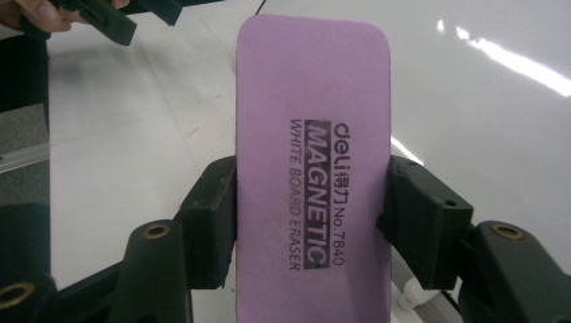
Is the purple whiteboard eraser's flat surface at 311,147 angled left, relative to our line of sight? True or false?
false
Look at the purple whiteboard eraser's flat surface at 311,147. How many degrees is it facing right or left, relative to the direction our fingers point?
right by 4°
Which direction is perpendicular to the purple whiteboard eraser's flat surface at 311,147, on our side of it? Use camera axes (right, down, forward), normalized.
x=0.08, y=0.03, z=-1.00
